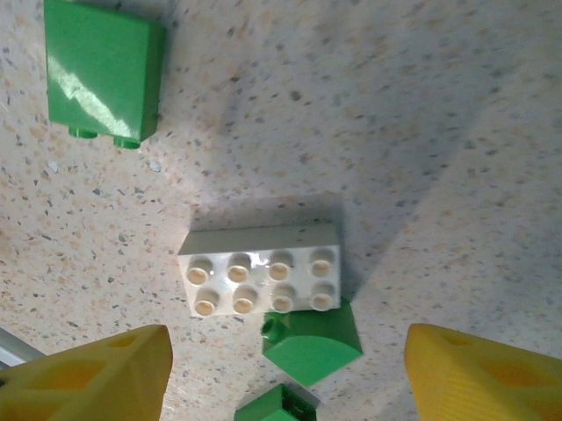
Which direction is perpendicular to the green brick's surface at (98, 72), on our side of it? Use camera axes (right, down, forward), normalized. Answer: x=0.01, y=0.41, z=-0.91
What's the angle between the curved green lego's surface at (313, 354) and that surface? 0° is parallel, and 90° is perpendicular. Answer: 1 deg
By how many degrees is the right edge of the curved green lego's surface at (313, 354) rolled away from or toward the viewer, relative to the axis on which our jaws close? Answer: away from the viewer by 1 deg
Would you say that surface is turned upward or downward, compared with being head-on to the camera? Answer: downward
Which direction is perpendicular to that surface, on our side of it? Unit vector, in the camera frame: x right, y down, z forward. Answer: x=0.01, y=0.40, z=-0.91
